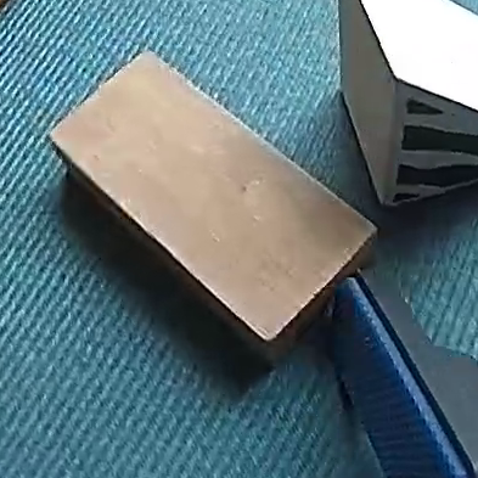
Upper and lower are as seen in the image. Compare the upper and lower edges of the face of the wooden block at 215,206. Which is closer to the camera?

The lower edge.

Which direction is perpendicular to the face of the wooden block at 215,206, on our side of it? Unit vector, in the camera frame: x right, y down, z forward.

x=-0.08, y=-0.41, z=-0.91

